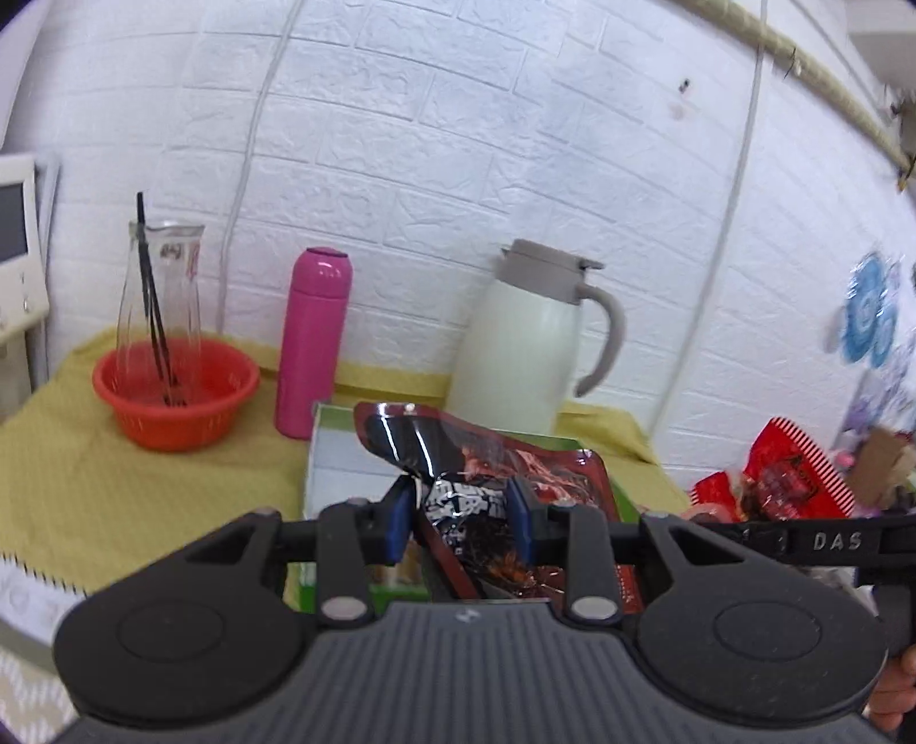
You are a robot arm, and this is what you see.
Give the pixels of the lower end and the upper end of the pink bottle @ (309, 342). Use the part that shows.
(292, 437) and (332, 249)
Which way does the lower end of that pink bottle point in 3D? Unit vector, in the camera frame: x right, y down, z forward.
[-0.30, 0.92, 0.27]
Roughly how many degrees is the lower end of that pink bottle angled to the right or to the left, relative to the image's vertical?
left by 12°
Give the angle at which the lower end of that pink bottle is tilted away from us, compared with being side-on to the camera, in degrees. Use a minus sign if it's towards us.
18
